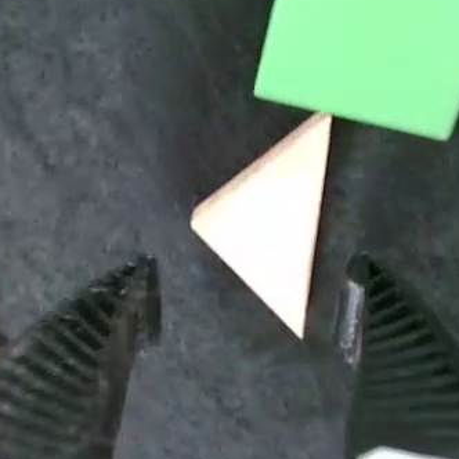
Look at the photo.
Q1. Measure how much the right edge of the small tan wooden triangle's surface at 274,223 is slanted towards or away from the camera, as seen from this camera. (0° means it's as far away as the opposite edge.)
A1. Towards by 1 degree.

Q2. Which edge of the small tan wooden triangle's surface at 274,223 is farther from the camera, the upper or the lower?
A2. Lower.

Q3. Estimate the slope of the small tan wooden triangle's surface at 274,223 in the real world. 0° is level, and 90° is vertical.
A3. 2 degrees.

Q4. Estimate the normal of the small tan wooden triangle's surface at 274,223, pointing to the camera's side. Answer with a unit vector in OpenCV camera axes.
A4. x=-0.07, y=0.45, z=-0.89

